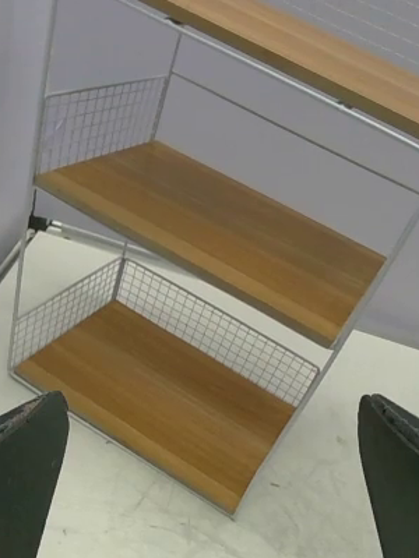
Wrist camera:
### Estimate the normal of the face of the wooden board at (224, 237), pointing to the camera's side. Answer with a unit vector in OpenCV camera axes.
[0.26, -0.81, -0.53]

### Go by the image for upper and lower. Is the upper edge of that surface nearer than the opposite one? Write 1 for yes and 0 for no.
0

